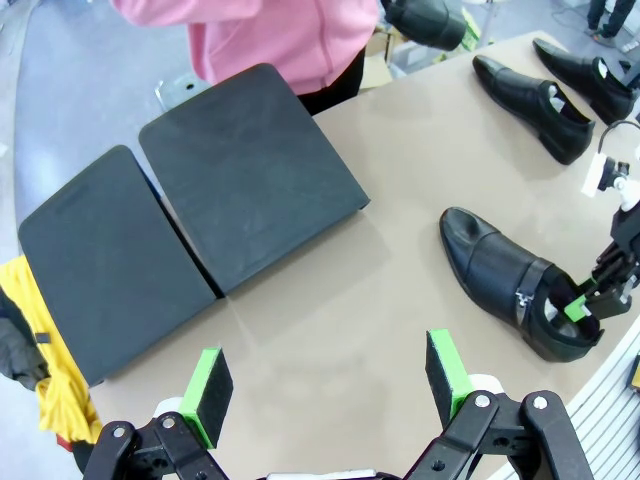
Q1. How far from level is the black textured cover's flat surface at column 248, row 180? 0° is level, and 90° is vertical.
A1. 14°

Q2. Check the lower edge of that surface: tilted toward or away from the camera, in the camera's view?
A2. toward the camera

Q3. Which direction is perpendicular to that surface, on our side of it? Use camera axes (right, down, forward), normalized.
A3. [0.10, -0.18, -0.98]

